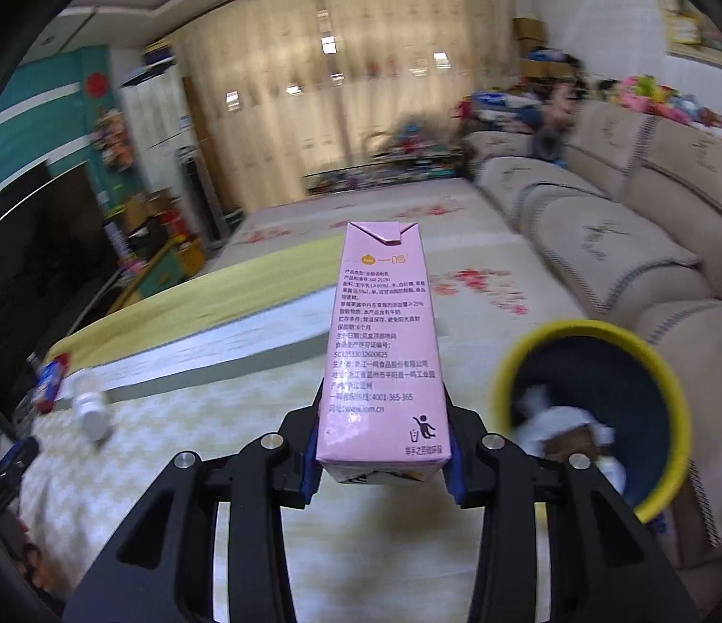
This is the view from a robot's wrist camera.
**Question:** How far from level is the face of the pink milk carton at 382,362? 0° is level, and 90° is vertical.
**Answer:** 12°.

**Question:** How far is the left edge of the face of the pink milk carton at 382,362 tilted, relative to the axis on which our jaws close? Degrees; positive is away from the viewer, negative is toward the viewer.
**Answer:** 2

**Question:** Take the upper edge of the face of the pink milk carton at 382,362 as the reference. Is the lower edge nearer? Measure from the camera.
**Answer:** Yes.

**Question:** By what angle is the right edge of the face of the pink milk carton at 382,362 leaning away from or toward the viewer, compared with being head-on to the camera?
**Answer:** 2° toward the viewer.

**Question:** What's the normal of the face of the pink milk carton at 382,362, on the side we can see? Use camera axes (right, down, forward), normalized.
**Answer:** x=-0.08, y=-0.62, z=-0.78

